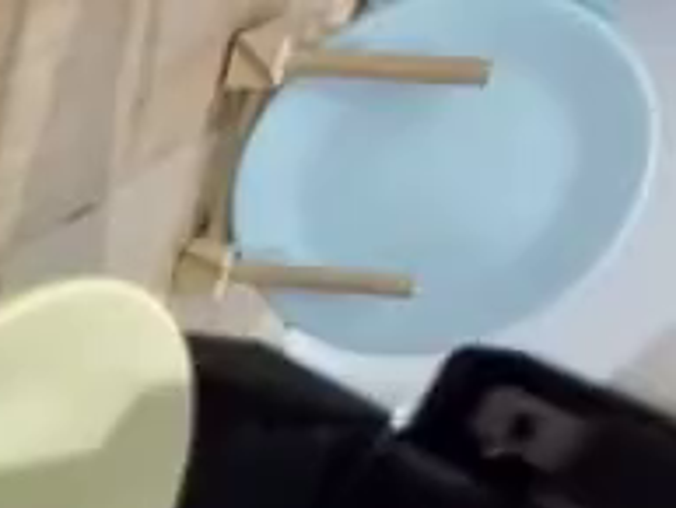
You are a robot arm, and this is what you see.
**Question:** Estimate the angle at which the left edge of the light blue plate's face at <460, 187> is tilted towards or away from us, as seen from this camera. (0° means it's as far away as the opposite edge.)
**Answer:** 5 degrees towards

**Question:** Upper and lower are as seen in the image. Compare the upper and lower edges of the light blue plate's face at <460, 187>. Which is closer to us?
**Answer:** upper

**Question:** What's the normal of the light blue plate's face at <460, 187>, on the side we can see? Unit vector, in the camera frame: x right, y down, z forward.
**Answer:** x=0.02, y=0.18, z=-0.98

